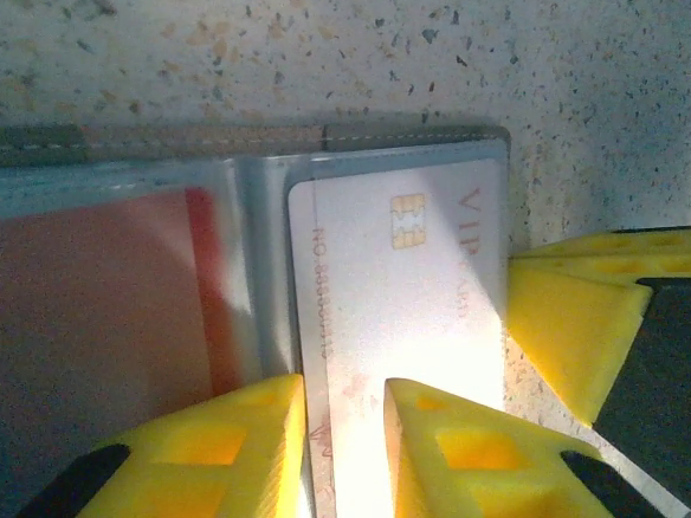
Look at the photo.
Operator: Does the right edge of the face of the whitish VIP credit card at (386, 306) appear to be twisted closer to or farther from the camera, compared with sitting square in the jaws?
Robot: Farther
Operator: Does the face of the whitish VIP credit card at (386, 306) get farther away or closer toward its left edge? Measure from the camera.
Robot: Closer
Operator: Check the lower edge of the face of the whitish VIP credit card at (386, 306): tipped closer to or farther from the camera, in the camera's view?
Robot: Farther
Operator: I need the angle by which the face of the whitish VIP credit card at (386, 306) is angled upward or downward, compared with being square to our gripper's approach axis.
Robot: 19 degrees up
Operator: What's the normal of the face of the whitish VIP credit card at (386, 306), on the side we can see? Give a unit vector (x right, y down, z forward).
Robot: (0.54, 0.17, -0.82)
